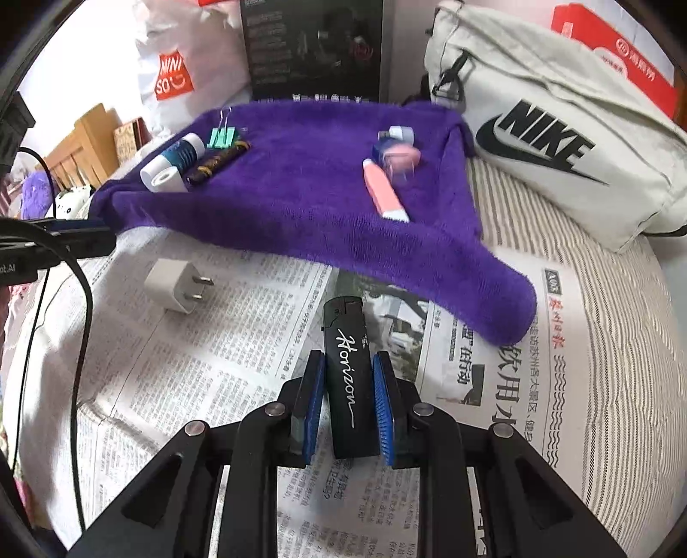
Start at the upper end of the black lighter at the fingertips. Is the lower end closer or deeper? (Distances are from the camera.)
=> closer
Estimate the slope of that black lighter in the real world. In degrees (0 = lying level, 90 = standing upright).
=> 1 deg
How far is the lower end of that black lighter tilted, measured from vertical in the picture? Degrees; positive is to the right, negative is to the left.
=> 6
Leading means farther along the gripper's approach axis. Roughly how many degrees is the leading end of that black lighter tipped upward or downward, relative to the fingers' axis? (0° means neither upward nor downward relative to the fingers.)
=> up by 41 deg
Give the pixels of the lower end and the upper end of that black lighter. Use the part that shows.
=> x=358, y=457 and x=341, y=297
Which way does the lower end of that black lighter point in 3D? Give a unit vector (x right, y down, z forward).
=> [0.08, 0.80, -0.60]
